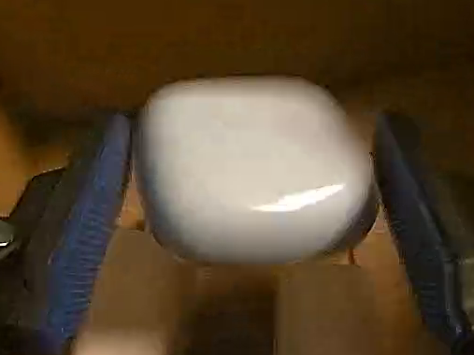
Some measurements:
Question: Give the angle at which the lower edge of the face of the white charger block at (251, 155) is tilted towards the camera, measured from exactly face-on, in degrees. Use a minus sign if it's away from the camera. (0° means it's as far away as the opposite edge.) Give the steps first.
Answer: Normal (right, down, forward): (-0.01, -0.55, -0.84)
Result: 36

